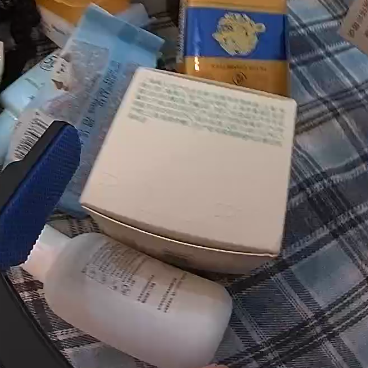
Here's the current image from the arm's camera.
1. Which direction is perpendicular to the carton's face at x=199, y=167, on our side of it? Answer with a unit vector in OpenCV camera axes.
(0.02, -0.34, -0.94)
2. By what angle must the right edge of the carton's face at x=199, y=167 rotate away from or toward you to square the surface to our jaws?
turn it toward me by 6°
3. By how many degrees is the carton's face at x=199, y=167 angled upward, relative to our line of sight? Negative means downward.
23
